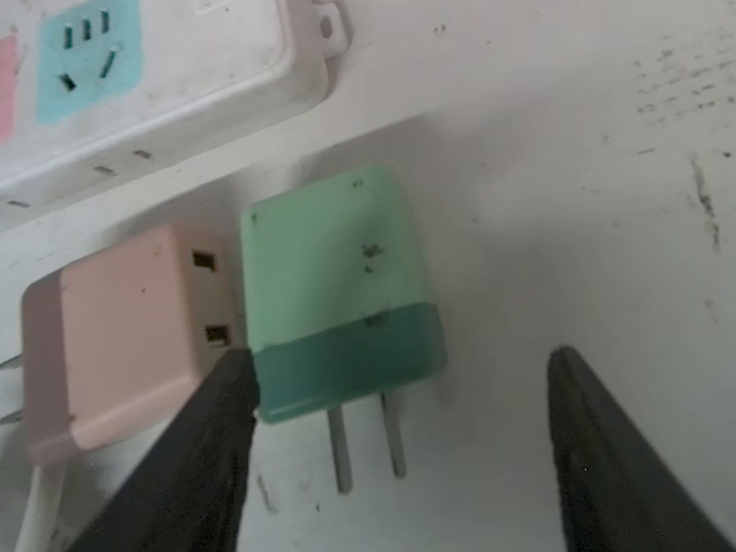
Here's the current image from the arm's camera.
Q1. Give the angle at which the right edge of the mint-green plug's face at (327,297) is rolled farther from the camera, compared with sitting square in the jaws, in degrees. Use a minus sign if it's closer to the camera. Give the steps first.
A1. Normal (right, down, forward): [-0.29, -0.04, -0.96]
Line between the fingertips: [1.00, 0.00, -0.05]
Result: -14

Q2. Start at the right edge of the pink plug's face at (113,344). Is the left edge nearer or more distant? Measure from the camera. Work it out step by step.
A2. Normal (right, down, forward): [-0.17, 0.01, -0.99]
Result: More distant

